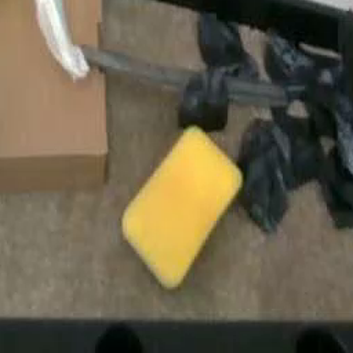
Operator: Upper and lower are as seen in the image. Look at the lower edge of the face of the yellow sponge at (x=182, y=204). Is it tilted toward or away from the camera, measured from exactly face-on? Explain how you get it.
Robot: Normal (right, down, forward): (0.20, -0.28, -0.94)
Result: Toward
